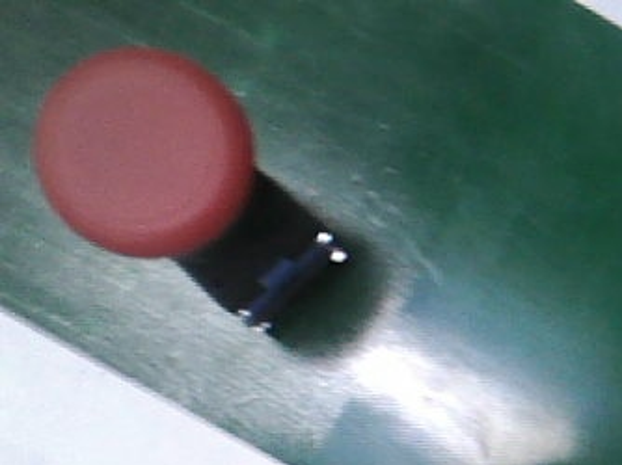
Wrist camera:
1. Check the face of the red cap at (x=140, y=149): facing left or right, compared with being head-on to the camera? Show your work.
Normal (right, down, forward): (-0.18, -0.23, -0.96)
Result: Left.
